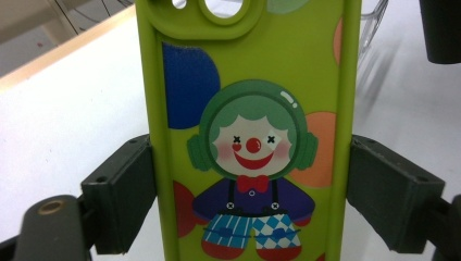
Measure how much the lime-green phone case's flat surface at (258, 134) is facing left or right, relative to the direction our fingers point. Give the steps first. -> Normal (right, down, forward): x=-0.02, y=0.15, z=-0.99
Fingers: x=0.00, y=-0.32, z=0.95
Result: 1 deg left
